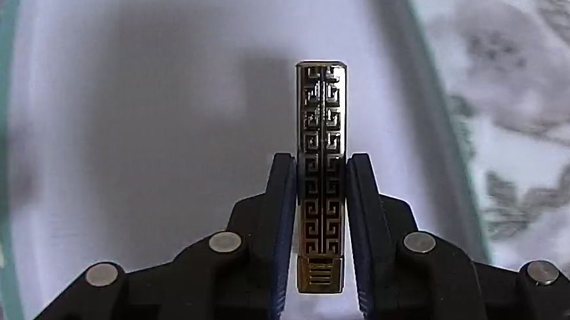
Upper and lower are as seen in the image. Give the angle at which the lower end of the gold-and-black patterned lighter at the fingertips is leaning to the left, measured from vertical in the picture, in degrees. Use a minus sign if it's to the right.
0
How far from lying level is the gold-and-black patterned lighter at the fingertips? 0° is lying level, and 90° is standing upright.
19°.
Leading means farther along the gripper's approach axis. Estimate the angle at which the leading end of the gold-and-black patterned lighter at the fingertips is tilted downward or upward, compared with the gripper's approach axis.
Upward by 72°.
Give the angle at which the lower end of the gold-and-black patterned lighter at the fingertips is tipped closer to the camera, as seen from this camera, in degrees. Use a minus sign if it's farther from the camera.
-16
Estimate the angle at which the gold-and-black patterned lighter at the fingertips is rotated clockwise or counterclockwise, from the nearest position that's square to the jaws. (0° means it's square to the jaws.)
0°.
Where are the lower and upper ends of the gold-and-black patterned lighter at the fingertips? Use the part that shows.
(x=321, y=293) and (x=321, y=61)
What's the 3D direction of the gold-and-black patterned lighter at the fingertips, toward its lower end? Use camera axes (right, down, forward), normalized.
(0.01, 0.98, 0.20)
